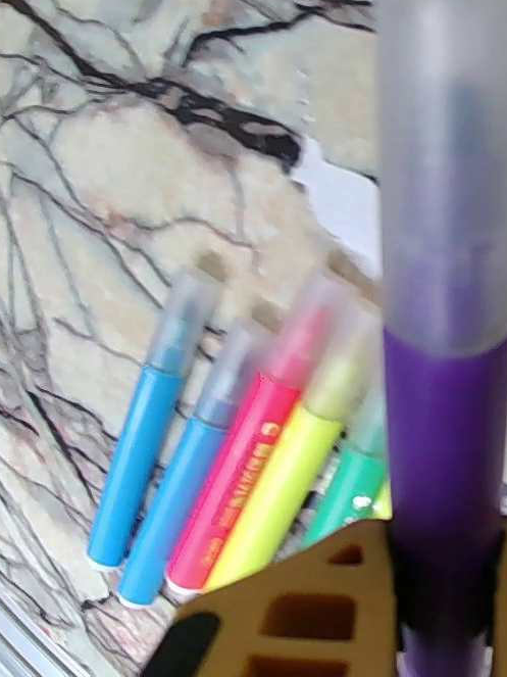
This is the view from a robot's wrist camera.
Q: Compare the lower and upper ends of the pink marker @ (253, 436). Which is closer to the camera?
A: The upper end
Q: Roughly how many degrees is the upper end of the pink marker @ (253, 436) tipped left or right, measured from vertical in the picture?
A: 26° right
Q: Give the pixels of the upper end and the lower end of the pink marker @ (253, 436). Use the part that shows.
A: (334, 275) and (178, 592)
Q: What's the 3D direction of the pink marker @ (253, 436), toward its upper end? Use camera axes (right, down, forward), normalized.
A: (0.42, -0.85, -0.32)
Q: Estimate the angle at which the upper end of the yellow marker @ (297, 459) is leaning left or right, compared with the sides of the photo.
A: 28° right
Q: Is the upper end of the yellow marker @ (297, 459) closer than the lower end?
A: Yes
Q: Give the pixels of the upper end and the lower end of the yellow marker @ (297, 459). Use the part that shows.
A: (374, 313) and (222, 599)
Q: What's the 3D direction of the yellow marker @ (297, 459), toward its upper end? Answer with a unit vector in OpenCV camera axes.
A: (0.43, -0.85, -0.31)
